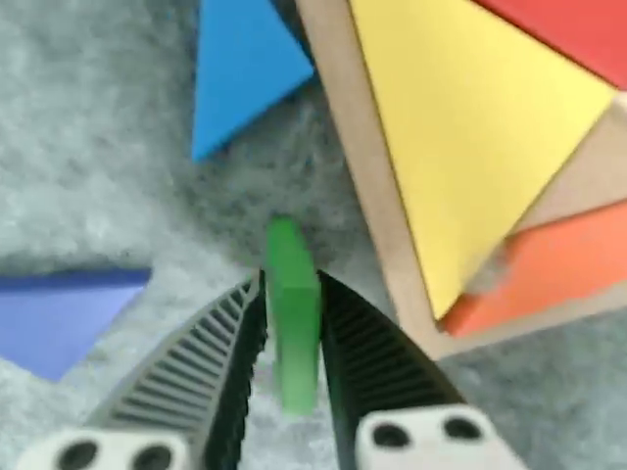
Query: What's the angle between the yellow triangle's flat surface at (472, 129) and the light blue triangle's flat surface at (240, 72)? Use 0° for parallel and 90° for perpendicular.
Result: 1°
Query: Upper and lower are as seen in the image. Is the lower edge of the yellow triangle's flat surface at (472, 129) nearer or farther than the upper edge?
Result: farther
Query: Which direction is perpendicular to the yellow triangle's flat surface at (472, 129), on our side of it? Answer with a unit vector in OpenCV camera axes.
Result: x=0.06, y=0.45, z=-0.89
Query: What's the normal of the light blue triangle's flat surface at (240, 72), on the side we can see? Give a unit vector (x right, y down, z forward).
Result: x=0.05, y=0.43, z=-0.90
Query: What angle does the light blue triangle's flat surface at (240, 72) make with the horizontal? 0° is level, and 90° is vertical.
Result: 1°
